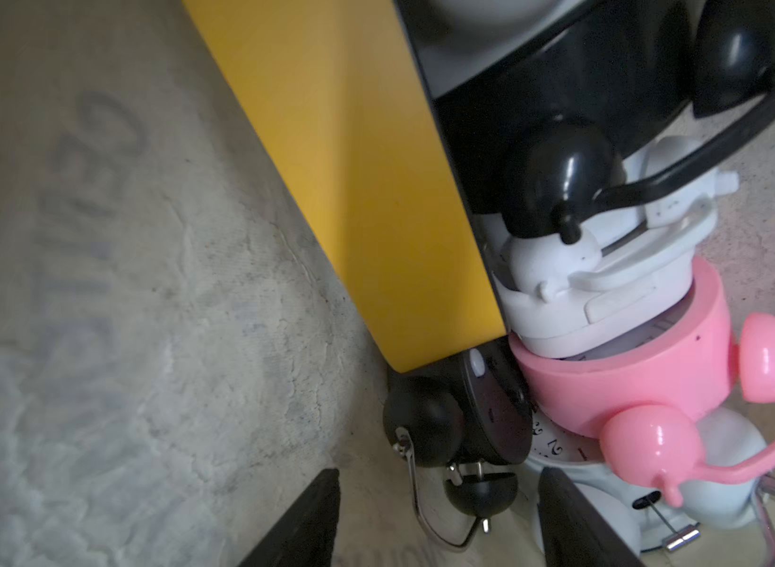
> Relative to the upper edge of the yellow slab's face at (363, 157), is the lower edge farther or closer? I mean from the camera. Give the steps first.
Normal (right, down, forward): (-0.04, 0.49, -0.87)
Result: Farther
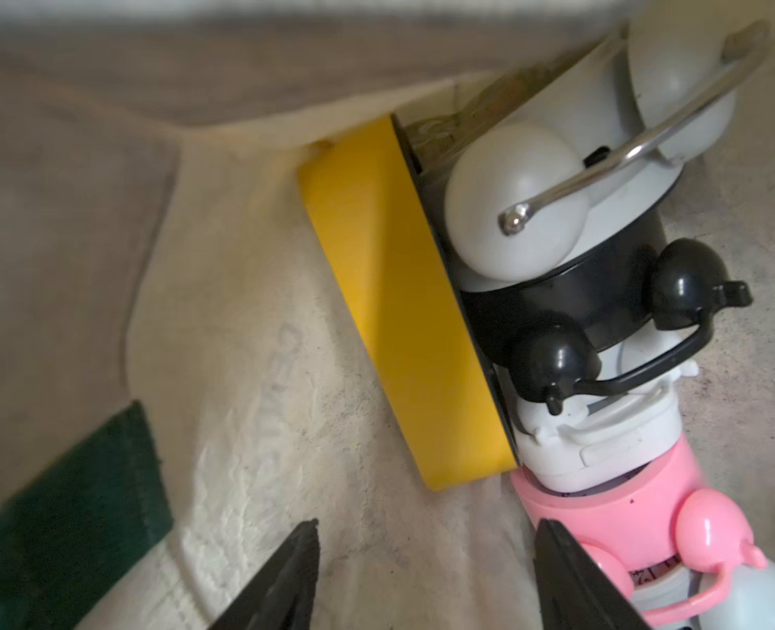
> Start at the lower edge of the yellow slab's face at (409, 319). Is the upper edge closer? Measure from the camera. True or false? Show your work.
Normal (right, down, forward): (-0.25, 0.27, -0.93)
Result: True
